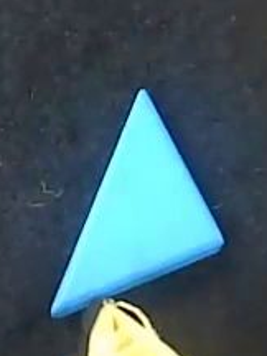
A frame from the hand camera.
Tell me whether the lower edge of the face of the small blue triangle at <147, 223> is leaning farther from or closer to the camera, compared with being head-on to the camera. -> closer
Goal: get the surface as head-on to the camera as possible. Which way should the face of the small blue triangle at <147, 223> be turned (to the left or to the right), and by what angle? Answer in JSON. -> {"turn": "none", "degrees": 0}
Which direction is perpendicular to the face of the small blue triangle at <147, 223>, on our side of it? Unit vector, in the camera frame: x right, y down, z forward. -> x=-0.02, y=-0.26, z=-0.97
